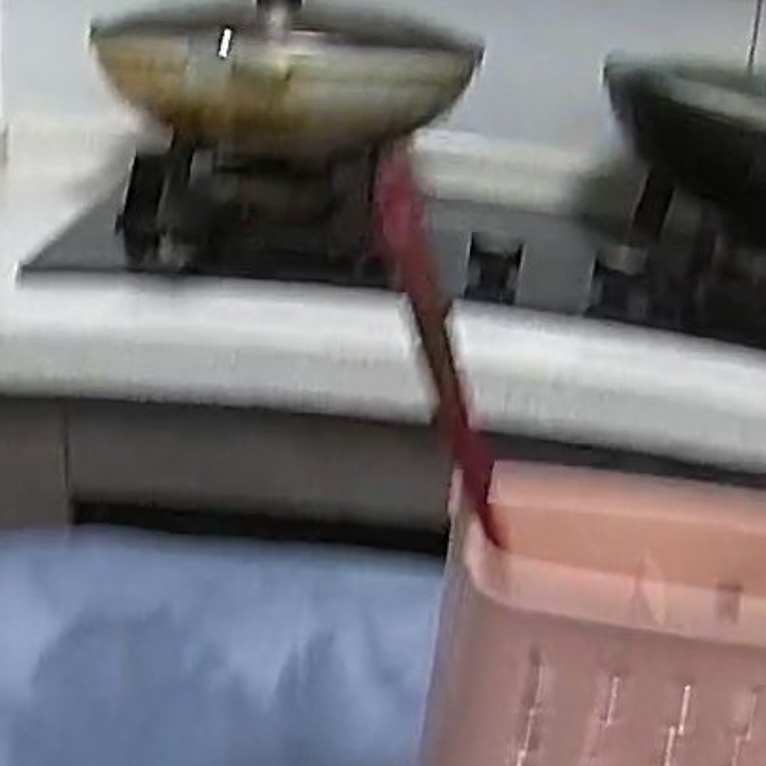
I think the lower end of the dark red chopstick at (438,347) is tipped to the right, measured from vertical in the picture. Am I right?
yes
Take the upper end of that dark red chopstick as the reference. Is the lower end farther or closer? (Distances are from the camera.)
farther
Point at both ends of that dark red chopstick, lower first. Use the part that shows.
(493,548) and (378,149)
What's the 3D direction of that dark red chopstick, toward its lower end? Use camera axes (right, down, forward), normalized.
[0.27, 0.95, 0.17]
